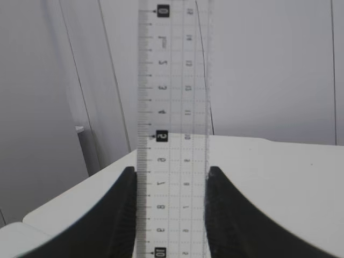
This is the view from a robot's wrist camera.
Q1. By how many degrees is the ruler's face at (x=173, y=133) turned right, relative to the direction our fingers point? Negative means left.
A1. 1

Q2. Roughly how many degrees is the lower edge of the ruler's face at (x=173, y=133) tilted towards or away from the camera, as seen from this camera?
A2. away from the camera by 5°

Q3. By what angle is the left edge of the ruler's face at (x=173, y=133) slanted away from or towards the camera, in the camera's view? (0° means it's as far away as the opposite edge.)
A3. towards the camera by 2°

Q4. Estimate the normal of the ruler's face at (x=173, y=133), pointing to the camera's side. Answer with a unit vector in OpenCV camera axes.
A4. x=0.03, y=0.07, z=-1.00

